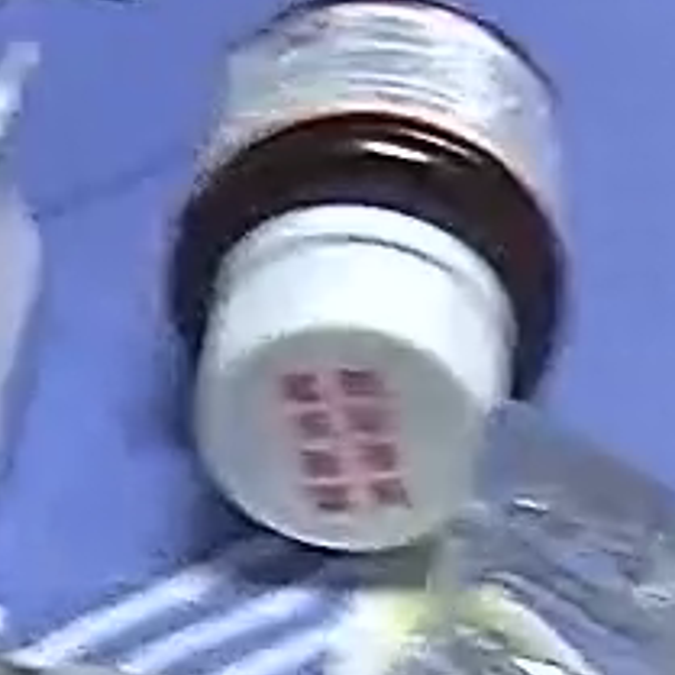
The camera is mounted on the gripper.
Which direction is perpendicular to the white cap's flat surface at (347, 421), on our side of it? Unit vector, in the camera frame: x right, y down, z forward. [-0.10, 0.52, -0.85]
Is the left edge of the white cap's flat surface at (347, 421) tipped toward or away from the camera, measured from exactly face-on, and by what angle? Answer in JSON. {"direction": "away", "degrees": 7}
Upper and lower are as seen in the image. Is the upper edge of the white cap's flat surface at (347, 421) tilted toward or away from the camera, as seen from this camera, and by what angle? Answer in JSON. {"direction": "toward", "degrees": 34}
